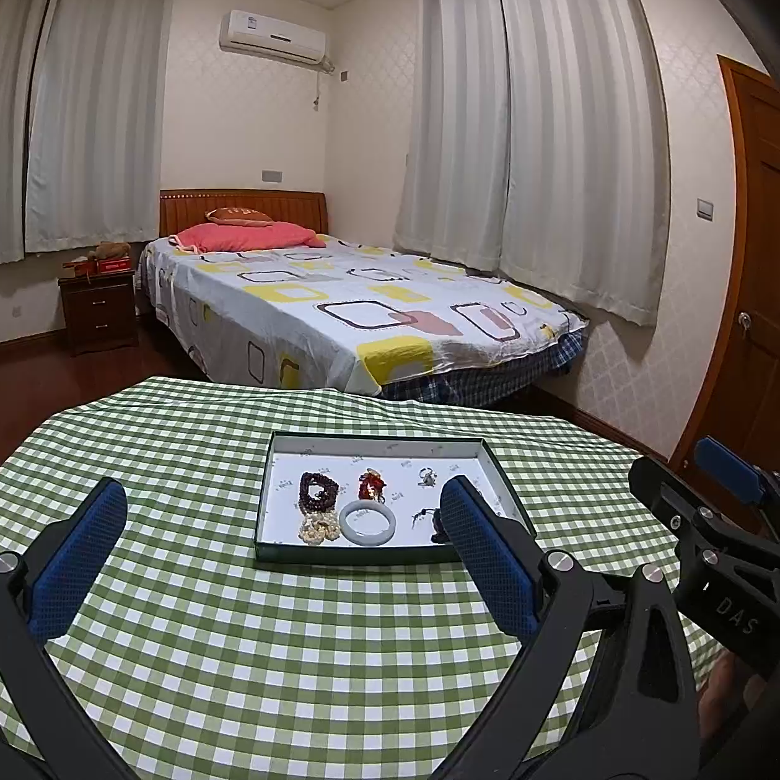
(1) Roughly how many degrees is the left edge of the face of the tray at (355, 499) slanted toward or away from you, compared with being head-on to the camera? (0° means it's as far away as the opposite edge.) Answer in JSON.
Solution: {"direction": "toward", "degrees": 11}
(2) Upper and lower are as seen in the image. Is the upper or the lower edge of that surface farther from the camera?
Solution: The upper edge
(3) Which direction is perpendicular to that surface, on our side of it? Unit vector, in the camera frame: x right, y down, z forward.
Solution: [0.15, -0.88, -0.45]
